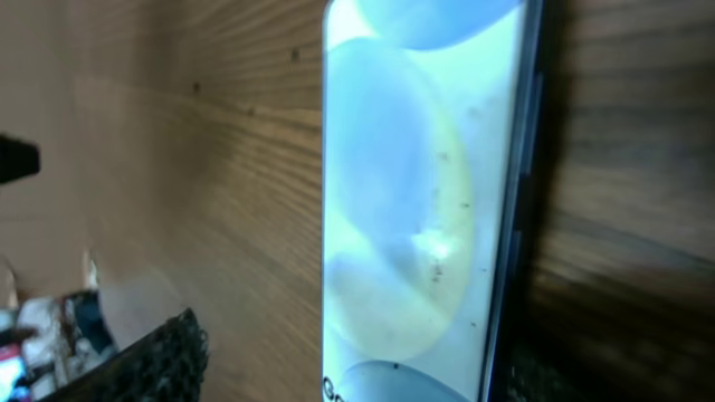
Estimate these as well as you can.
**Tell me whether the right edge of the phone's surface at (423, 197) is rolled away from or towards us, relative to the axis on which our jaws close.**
Towards

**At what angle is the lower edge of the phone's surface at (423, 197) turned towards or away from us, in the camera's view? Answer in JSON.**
{"direction": "away", "degrees": 9}

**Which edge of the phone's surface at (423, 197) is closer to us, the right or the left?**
Right

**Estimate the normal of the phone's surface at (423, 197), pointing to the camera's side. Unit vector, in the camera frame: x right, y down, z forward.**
x=-0.72, y=0.13, z=-0.68

